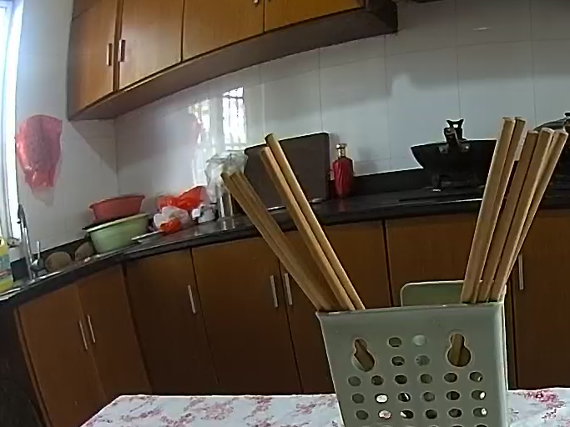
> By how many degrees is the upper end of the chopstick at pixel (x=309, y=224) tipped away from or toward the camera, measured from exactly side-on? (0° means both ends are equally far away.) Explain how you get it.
Ends: upper (x=263, y=136); lower (x=358, y=311)
Axis, lower to upper (right, down, forward): x=-0.49, y=-0.84, z=-0.23
Result: 16° toward
